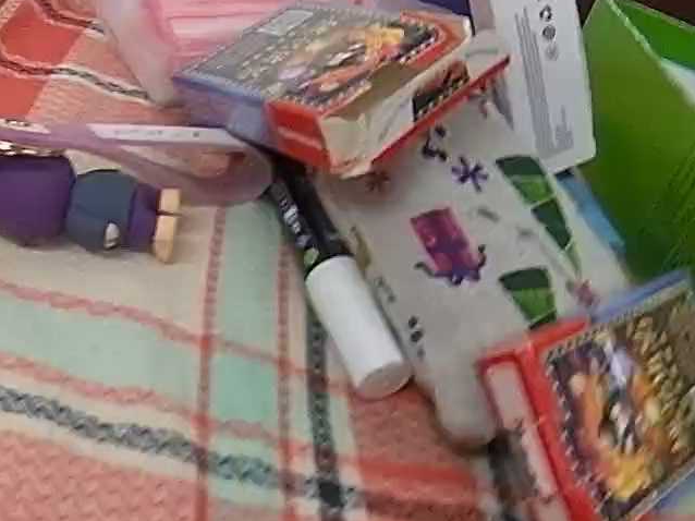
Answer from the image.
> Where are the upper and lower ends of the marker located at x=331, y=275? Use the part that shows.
x=273, y=155 and x=389, y=394
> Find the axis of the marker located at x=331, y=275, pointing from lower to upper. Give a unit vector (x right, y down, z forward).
(-0.34, -0.68, 0.65)
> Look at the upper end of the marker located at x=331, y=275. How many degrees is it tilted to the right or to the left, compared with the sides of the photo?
left by 26 degrees
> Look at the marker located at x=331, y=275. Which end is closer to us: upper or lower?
lower
